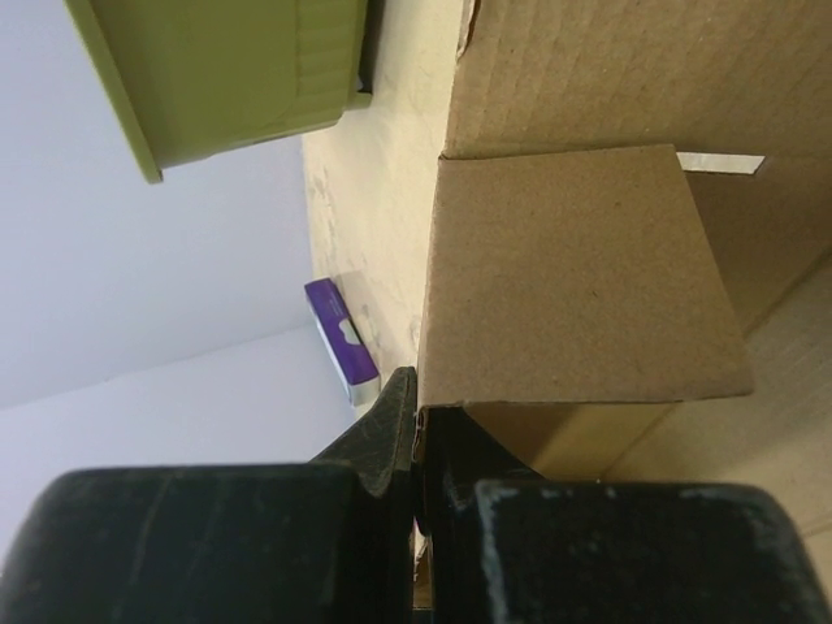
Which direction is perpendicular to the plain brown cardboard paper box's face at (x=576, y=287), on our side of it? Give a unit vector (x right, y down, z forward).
(-0.14, -0.47, -0.87)
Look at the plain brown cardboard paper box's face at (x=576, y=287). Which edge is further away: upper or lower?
Upper
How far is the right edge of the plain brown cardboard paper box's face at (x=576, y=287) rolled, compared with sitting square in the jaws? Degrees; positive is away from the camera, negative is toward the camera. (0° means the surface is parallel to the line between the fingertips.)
-7
